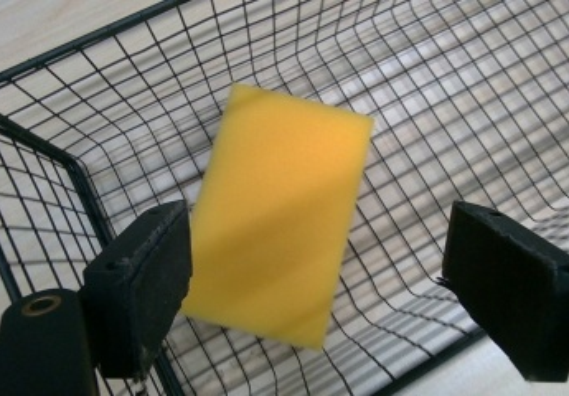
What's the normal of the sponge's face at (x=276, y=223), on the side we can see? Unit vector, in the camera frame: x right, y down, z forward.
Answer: [0.02, -0.16, -0.99]
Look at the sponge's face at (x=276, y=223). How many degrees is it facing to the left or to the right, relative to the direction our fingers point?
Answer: right by 2°
